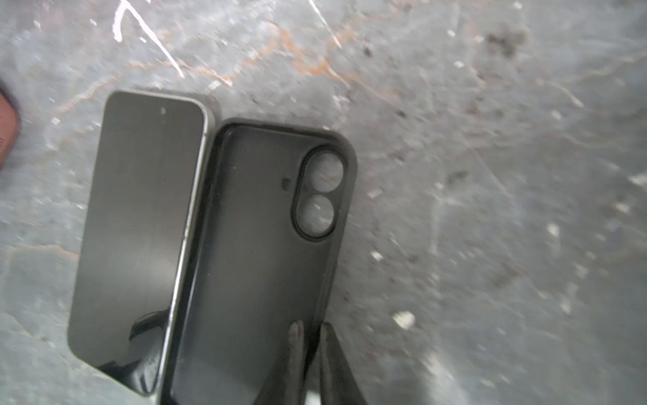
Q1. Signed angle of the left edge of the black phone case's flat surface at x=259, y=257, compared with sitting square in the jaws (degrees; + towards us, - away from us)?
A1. -12

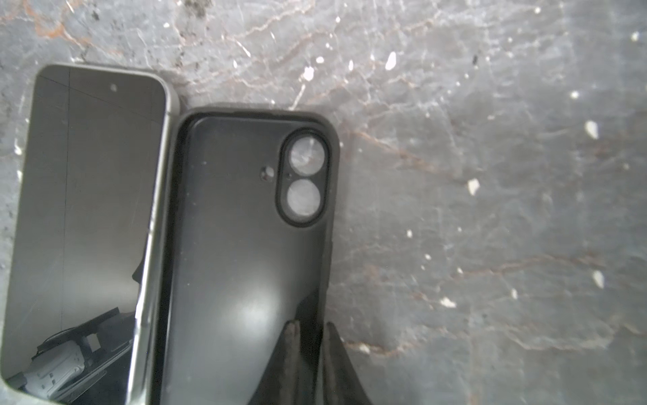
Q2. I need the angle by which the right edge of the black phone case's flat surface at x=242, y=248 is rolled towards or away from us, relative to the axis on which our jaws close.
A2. towards by 5 deg

